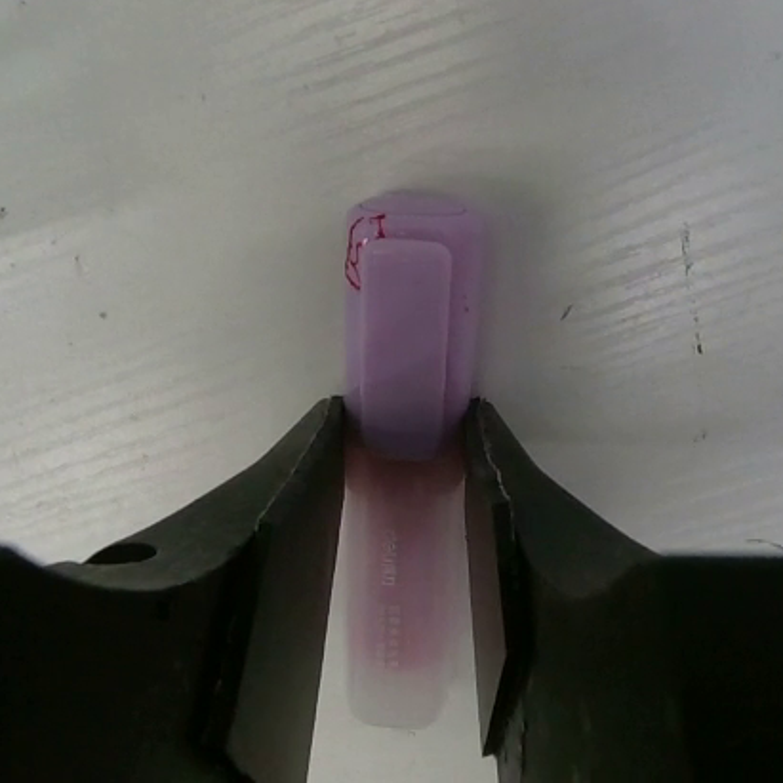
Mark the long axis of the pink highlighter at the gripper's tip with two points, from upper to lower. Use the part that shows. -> (413, 193) and (398, 726)
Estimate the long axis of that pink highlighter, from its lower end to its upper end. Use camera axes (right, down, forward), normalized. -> [0.02, -0.88, -0.47]
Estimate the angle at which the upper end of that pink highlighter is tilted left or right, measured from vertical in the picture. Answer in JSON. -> {"direction": "right", "degrees": 2}
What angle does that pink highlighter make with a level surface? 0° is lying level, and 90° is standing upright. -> 2 degrees
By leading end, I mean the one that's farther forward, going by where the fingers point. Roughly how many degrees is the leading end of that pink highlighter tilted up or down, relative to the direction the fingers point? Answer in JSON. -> {"direction": "up", "degrees": 63}
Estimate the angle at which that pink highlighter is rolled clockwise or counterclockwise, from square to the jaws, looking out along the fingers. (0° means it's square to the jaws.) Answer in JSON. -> {"direction": "clockwise", "degrees": 2}
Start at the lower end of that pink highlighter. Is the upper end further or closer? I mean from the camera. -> Closer
